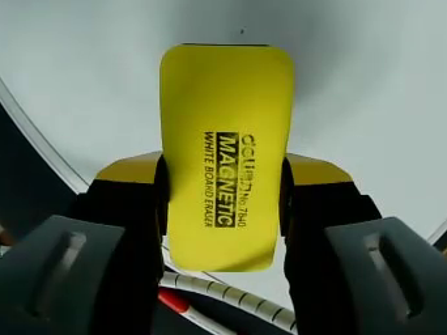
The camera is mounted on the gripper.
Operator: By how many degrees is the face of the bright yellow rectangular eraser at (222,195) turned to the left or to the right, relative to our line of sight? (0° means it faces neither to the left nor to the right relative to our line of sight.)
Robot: 0 deg
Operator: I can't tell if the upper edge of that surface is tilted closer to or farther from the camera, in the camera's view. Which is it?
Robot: closer
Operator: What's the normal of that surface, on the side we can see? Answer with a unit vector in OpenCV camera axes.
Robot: (0.00, 0.46, -0.89)
